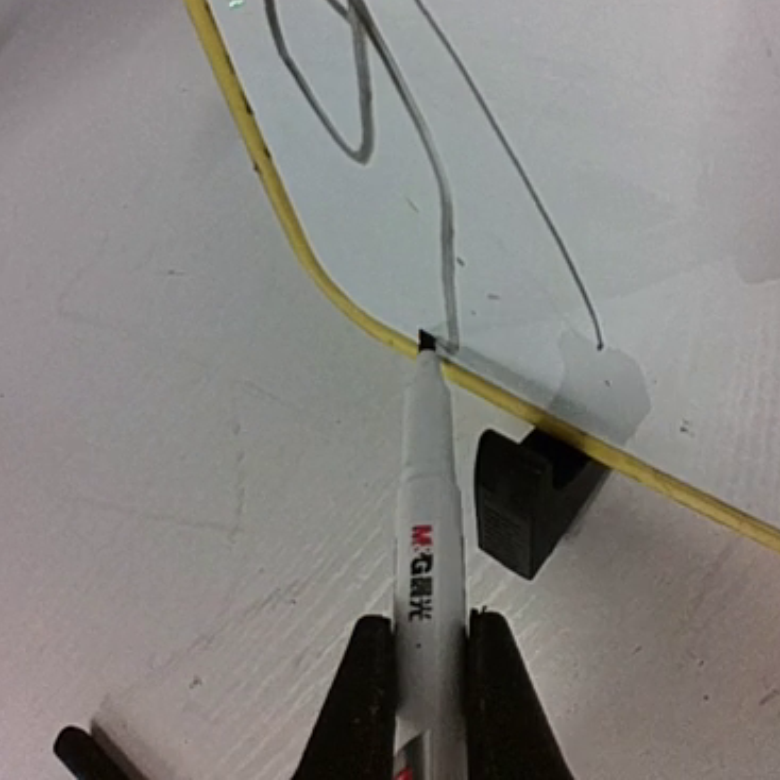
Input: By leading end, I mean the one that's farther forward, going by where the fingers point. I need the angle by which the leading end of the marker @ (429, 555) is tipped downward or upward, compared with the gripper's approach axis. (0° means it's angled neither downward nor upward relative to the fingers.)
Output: Up by 8 degrees
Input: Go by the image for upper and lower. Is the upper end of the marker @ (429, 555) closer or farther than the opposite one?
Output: Farther
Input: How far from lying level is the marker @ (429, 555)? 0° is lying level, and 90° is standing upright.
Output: 28 degrees
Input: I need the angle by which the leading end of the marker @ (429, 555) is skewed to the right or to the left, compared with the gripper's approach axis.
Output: 0 degrees
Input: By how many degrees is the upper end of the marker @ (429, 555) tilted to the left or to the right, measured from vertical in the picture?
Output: 0 degrees
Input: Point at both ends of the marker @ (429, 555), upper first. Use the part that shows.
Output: (428, 332) and (431, 779)
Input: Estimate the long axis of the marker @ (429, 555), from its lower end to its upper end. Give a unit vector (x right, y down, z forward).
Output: (0.04, -0.69, 0.72)
